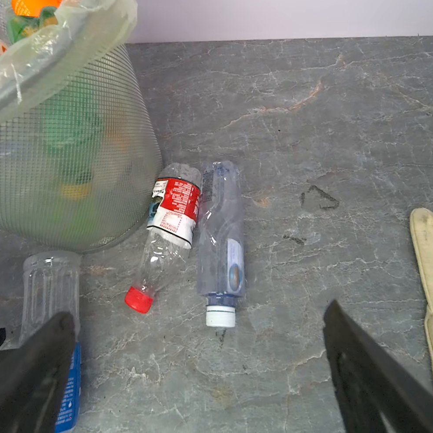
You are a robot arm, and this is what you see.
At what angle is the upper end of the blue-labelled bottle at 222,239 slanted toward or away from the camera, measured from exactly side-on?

13 degrees away

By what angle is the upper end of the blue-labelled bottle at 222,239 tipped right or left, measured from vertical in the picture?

1 degree right

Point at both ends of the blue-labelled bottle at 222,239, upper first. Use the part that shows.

223,161 and 221,327

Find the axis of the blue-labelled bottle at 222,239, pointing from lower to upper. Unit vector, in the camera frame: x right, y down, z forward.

x=0.03, y=-0.96, z=0.28

